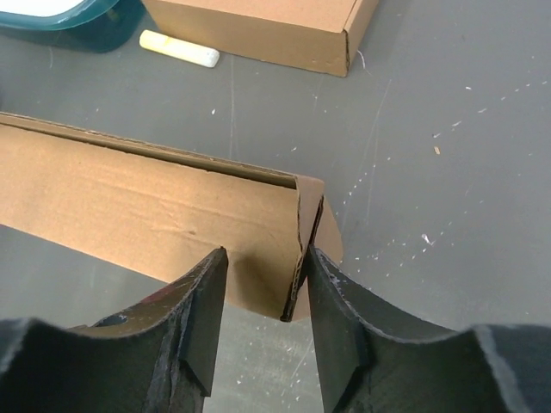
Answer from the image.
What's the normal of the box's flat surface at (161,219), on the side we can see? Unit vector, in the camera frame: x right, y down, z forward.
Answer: (-0.24, -0.20, -0.95)
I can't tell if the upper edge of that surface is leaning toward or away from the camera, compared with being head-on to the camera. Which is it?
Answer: away
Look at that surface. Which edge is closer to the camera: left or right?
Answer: right
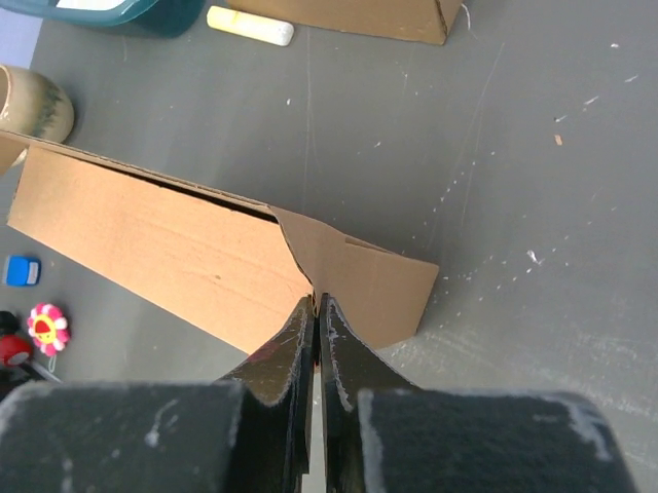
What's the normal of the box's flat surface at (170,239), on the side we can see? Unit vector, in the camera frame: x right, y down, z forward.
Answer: (-0.42, -0.16, -0.89)
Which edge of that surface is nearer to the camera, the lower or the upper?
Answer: lower
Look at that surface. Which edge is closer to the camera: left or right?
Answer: right
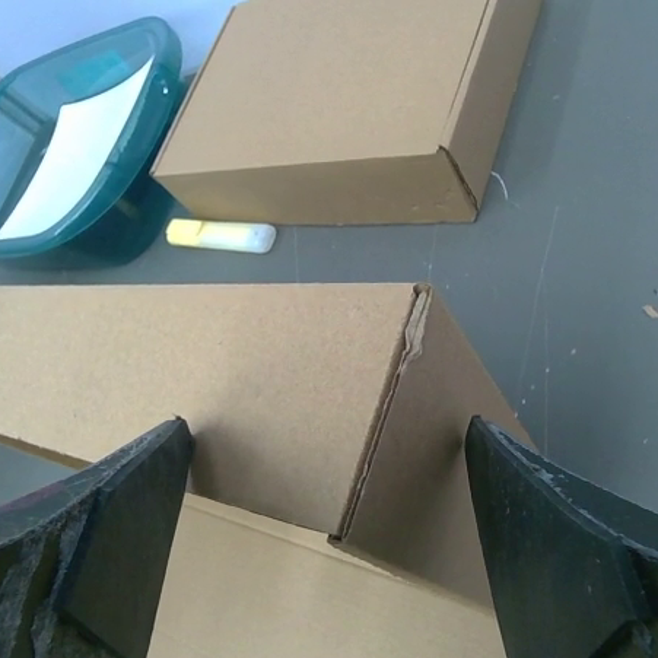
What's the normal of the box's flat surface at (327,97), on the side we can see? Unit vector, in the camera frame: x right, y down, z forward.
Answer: (-0.51, -0.41, -0.76)
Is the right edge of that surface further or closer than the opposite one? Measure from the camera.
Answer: closer
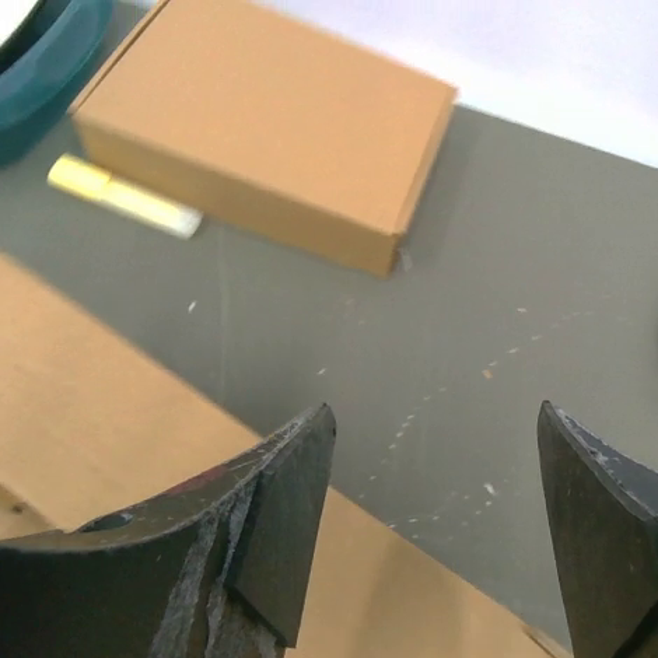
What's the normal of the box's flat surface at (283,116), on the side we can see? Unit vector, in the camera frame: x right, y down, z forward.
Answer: (0.05, -0.40, -0.91)
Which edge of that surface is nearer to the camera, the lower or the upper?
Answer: lower
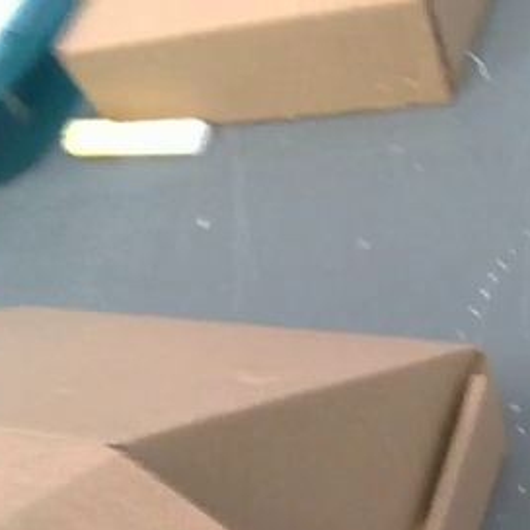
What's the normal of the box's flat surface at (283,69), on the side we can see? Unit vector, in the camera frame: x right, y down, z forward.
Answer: (-0.38, 0.73, -0.57)
